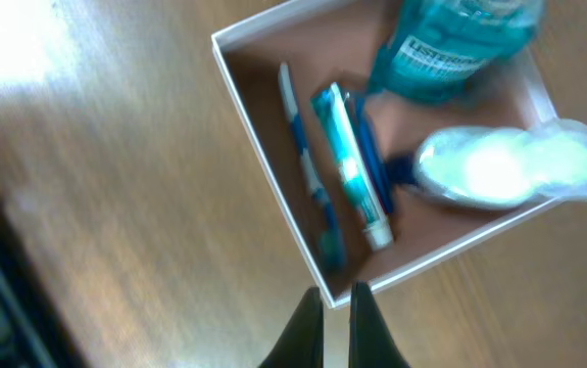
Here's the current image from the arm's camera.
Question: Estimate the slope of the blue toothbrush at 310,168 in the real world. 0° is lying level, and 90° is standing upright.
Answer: 0 deg

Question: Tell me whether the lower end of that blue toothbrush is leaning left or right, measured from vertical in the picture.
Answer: right

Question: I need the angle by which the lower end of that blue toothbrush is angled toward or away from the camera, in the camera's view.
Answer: 4 deg toward the camera

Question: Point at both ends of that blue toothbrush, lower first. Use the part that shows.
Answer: 341,268 and 277,64

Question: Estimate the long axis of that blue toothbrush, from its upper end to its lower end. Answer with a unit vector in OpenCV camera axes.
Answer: [0.30, 0.95, -0.03]

